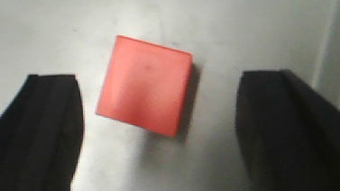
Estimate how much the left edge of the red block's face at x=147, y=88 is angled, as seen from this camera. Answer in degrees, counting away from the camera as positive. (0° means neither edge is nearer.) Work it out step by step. Normal (right, down, forward): x=-0.02, y=-0.04, z=-1.00
Result: 4
